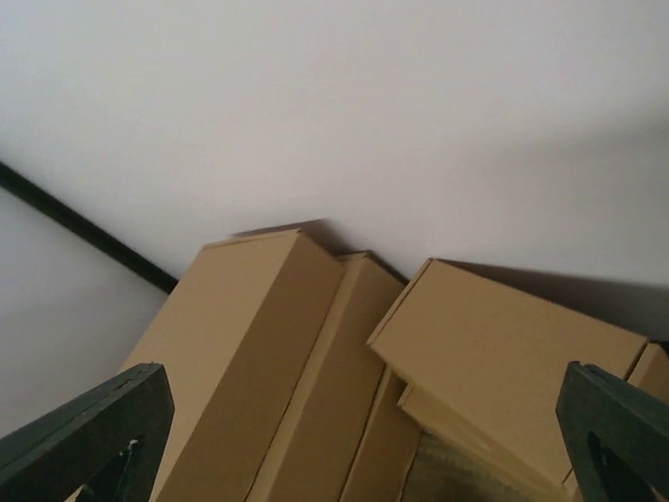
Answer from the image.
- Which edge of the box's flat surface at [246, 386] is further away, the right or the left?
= the right edge
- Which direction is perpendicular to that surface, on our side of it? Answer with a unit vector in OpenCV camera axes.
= [0.58, -0.16, -0.80]
